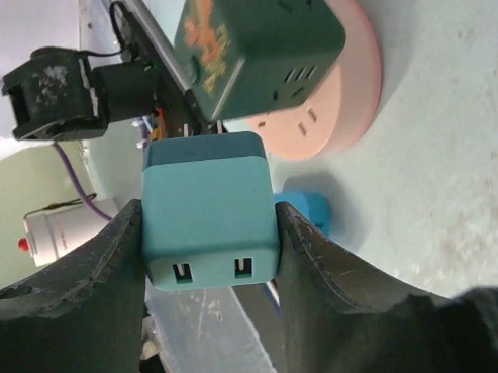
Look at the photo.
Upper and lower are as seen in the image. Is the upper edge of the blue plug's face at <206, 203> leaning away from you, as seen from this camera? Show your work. Normal (right, down, forward): [0.04, -0.53, -0.85]
Result: Yes
